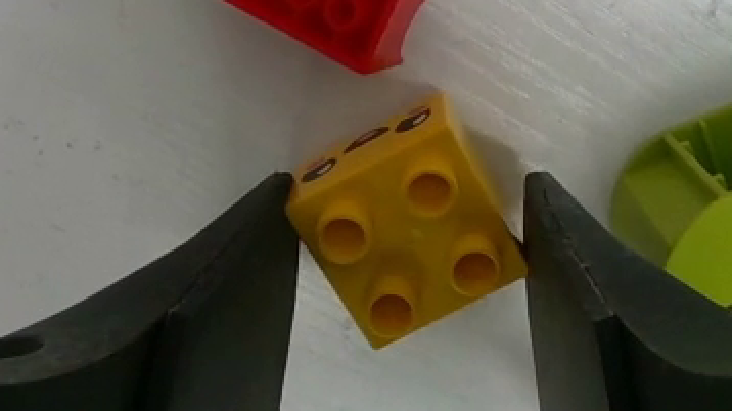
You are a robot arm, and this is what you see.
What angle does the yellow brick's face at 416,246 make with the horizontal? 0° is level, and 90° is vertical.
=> 7°
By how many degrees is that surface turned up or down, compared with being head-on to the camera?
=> down by 21°
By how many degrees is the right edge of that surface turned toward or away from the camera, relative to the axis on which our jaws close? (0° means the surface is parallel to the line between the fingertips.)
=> away by 2°
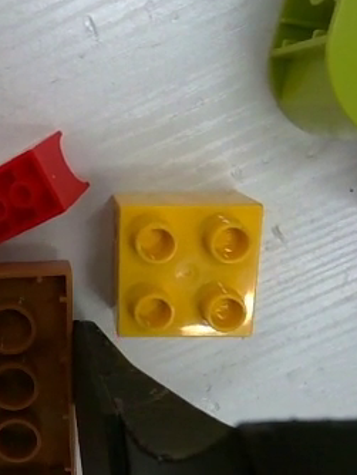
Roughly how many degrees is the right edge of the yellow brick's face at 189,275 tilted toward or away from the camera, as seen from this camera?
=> away by 12°
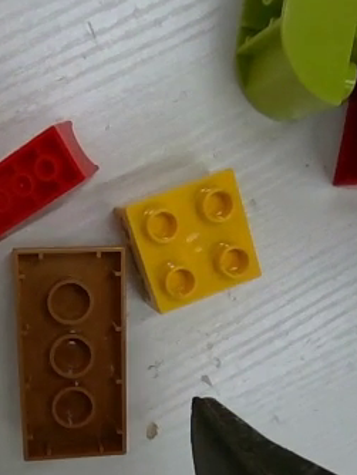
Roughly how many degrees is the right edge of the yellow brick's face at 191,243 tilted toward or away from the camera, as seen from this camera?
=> away by 17°
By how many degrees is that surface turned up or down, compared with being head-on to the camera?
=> down by 4°
